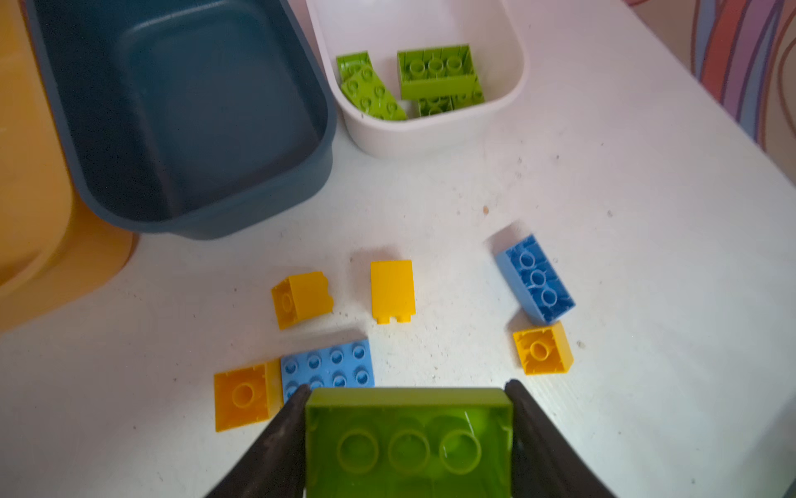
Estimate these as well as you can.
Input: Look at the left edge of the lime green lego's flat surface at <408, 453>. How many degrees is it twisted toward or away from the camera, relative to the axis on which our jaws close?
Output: toward by 1 degree
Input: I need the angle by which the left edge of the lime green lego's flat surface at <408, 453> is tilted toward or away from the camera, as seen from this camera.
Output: toward by 4 degrees
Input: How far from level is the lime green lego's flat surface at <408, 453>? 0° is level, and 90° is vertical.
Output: 8 degrees
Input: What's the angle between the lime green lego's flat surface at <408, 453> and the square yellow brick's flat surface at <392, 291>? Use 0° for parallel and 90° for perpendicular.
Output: 8 degrees
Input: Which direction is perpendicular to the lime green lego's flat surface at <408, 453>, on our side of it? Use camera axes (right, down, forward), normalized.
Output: (0.03, -0.11, -0.99)
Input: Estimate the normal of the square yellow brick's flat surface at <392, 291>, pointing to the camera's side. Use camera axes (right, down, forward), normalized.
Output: (0.08, -0.22, -0.97)
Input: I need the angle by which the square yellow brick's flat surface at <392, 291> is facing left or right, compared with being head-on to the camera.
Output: right by 4 degrees
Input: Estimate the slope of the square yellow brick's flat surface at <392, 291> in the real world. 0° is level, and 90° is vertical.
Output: 1 degree
